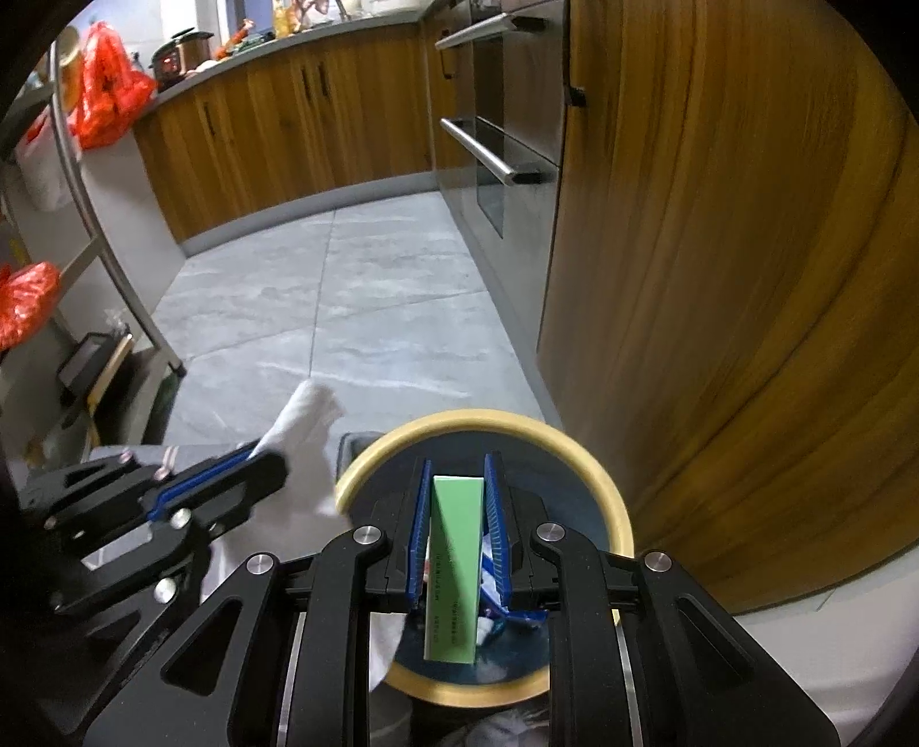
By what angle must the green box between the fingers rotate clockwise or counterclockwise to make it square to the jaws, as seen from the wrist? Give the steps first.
Ends: upper column 463, row 476; lower column 446, row 662
Axis, lower to upper (right, down, forward): (0.09, -0.94, 0.34)
Fingers: (0.00, -0.24, 0.97)
Result: turn it CCW by 6 deg
